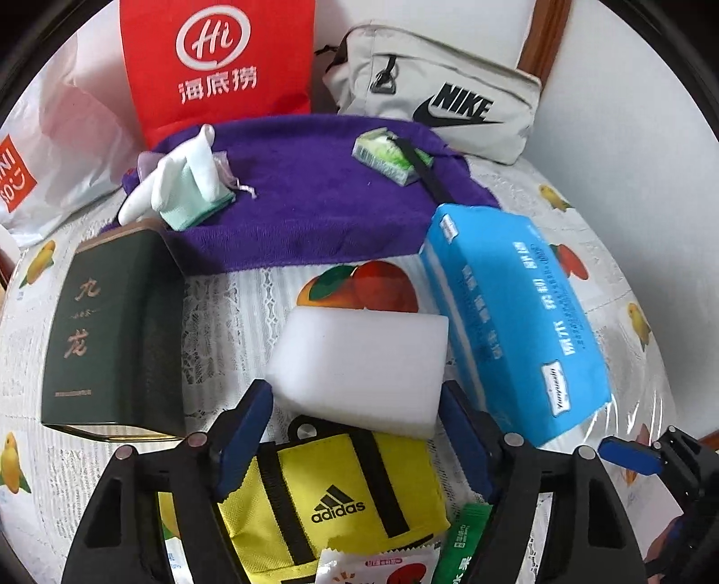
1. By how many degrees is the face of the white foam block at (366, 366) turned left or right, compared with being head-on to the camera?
Left by 7°
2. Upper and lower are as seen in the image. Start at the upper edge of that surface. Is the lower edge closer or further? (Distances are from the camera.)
Closer
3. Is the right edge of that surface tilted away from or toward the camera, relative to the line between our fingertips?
Toward
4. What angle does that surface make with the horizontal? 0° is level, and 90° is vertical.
16°
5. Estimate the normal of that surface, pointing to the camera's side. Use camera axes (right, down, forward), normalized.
x=-0.13, y=-0.56, z=-0.82
